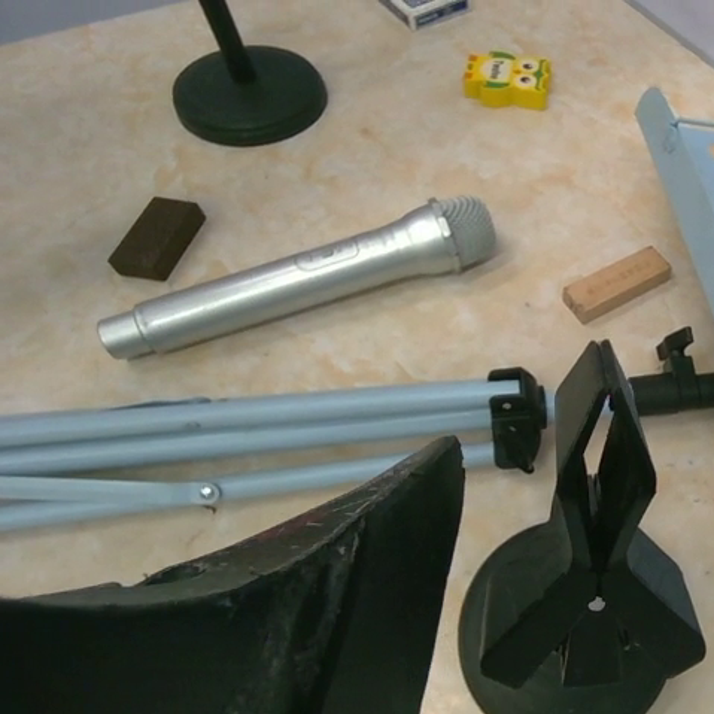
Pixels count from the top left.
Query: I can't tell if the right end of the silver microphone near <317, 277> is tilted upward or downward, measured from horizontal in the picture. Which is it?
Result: Up.
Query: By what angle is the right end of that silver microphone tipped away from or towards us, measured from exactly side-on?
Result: 7° towards.
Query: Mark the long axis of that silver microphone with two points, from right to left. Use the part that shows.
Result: <491, 221> and <104, 344>
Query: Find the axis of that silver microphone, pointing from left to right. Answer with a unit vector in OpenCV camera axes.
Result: (0.93, -0.35, -0.11)
